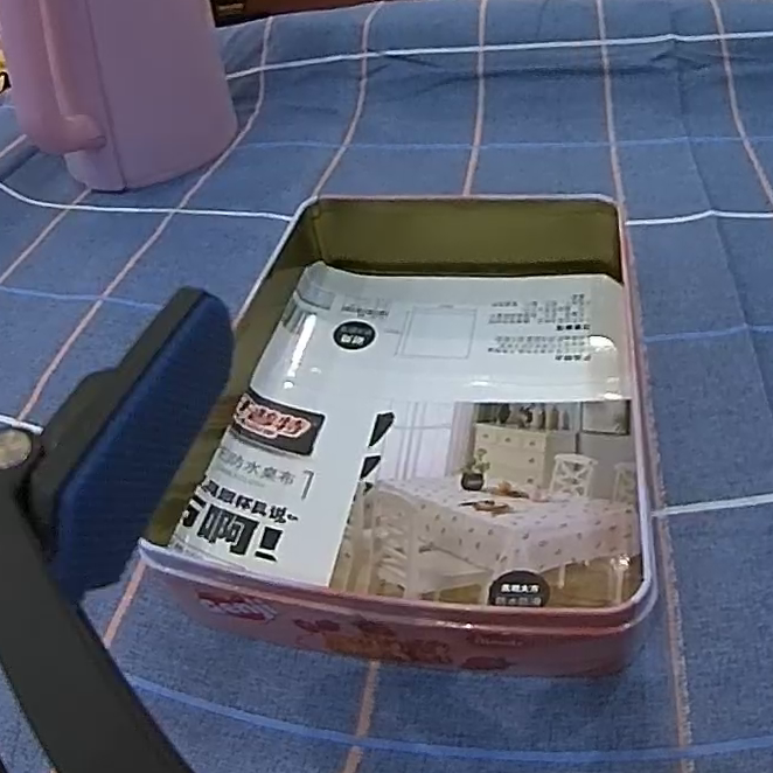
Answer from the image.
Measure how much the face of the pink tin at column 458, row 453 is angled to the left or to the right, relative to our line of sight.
6° left
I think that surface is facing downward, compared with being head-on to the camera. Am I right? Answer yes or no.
no
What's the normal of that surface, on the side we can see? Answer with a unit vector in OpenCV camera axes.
(-0.14, -0.68, -0.72)
